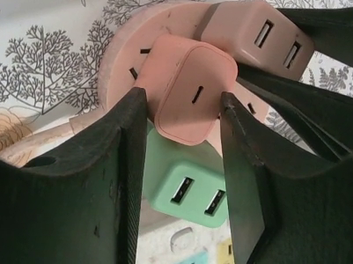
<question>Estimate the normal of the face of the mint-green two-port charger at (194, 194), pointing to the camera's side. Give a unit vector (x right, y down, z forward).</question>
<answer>(0.29, 0.45, -0.85)</answer>
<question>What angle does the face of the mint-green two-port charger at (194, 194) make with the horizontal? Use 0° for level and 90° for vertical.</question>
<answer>12 degrees</answer>
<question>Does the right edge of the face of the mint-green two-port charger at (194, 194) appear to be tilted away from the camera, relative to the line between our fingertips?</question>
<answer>yes</answer>
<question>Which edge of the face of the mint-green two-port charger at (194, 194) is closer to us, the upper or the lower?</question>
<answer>the upper edge</answer>
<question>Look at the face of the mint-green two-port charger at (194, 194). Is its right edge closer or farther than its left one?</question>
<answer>farther</answer>
